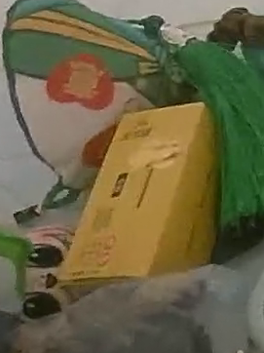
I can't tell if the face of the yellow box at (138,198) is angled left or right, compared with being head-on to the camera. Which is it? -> Left
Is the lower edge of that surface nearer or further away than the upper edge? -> Nearer
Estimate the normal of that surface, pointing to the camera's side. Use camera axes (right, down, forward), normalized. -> (-0.40, -0.64, -0.65)
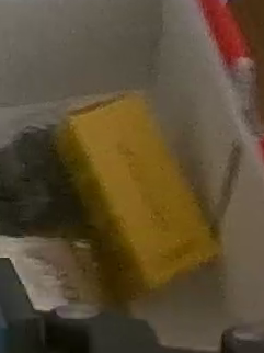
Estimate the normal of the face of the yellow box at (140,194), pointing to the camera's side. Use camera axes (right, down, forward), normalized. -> (0.23, -0.32, -0.92)
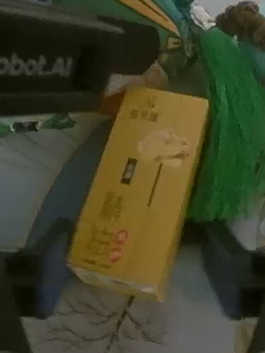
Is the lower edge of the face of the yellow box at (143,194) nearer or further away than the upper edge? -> Nearer
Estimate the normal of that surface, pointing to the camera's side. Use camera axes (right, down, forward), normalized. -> (-0.12, -0.37, -0.92)
